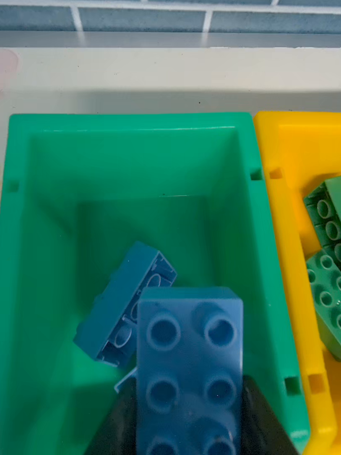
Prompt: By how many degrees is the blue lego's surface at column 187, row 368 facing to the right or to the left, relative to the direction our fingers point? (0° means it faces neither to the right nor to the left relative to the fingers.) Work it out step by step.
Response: Normal (right, down, forward): x=-0.01, y=-0.03, z=-1.00
Fingers: x=0.04, y=-0.45, z=0.89
Result: right by 2 degrees

